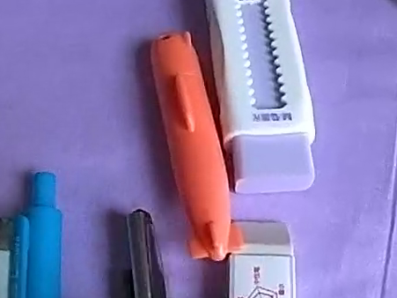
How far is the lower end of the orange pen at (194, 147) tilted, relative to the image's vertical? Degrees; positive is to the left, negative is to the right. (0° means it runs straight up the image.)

-12

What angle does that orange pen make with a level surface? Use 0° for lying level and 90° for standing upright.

1 degree

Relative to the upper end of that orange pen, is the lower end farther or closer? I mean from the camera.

closer

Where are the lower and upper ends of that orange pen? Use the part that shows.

(218, 261) and (168, 34)

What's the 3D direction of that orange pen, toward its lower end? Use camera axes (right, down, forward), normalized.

[0.20, 0.89, -0.41]

